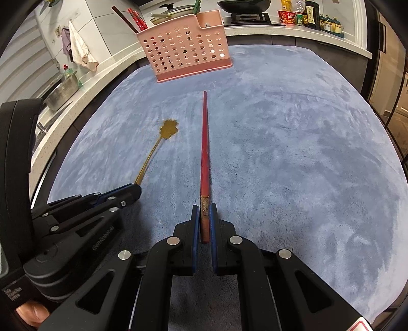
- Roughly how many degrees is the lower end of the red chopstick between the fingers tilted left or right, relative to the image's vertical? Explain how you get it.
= Ends: lower 204,243; upper 205,91
Result: 0°
